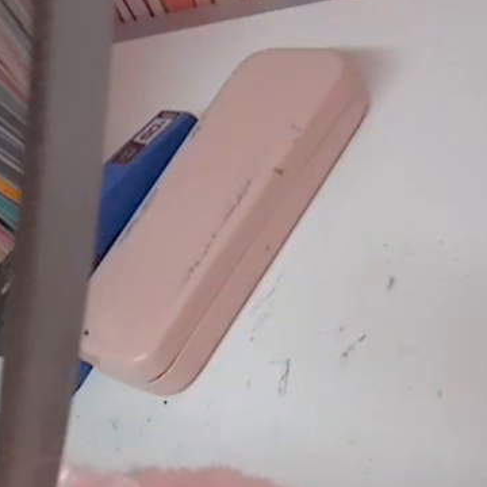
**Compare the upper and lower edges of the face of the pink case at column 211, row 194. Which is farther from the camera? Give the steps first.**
Normal (right, down, forward): [-0.41, -0.63, -0.66]
Result: the upper edge

